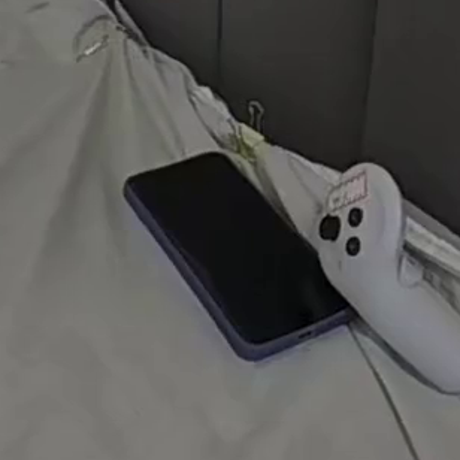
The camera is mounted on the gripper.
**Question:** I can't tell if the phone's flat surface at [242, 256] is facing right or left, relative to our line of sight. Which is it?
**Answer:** right

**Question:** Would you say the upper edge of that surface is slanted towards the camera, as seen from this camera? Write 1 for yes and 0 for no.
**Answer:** 0

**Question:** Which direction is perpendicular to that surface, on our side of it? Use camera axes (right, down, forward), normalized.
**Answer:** x=0.12, y=-0.77, z=-0.63

